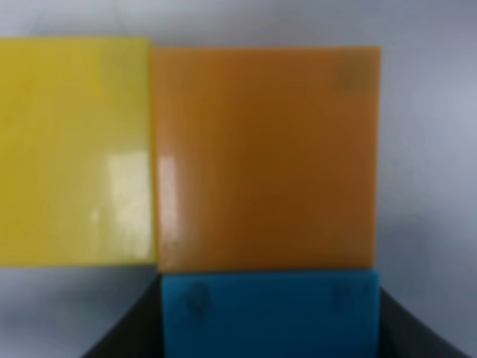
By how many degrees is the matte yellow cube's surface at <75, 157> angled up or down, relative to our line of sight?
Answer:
4° down.
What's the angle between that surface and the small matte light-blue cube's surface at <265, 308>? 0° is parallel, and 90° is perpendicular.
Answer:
1°.
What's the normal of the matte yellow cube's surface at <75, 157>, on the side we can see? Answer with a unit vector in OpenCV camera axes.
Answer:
x=0.00, y=0.12, z=-0.99
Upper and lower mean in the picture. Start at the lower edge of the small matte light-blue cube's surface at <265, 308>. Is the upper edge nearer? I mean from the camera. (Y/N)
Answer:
Y
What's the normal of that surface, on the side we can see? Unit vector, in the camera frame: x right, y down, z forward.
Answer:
x=-0.01, y=0.10, z=-0.99
